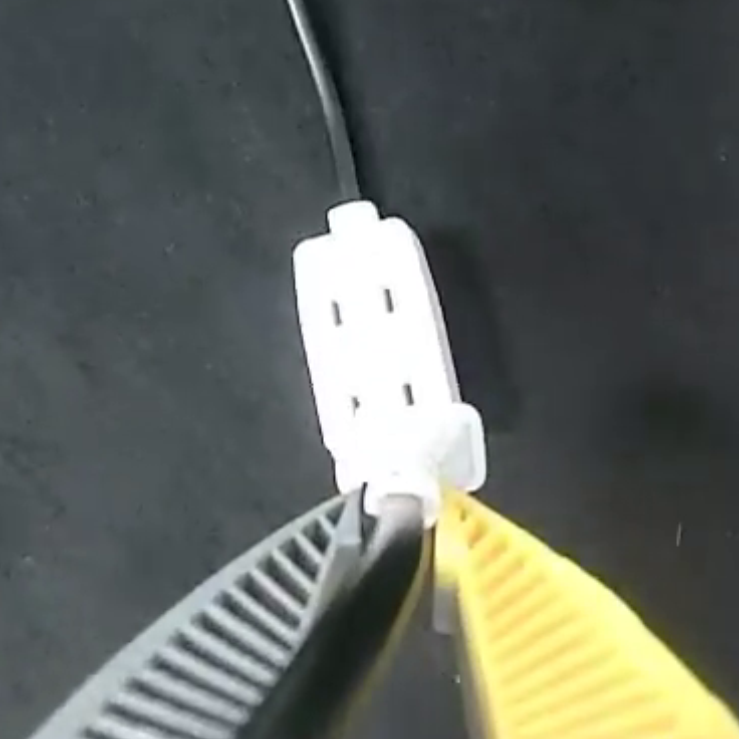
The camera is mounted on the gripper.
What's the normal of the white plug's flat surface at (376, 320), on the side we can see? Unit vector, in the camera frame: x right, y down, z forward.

x=-0.28, y=-0.29, z=-0.92

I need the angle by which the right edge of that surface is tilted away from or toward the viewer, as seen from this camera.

17 degrees toward

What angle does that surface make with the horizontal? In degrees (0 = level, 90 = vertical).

13 degrees

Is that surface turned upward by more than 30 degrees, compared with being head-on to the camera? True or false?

False

